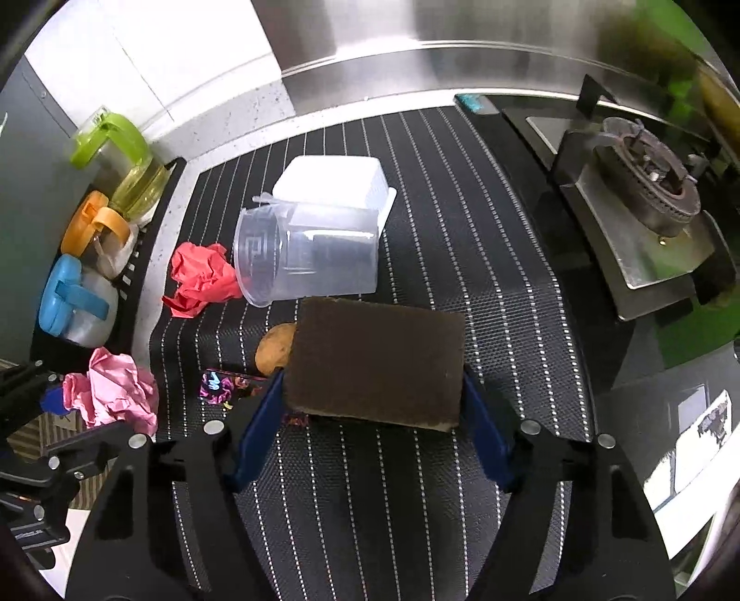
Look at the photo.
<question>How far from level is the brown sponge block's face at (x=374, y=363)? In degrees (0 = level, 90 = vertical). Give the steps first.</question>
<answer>Normal (right, down, forward): (-0.08, -0.39, -0.92)
Up: (-0.18, -0.37, -0.91)
Result: 6 degrees.</answer>
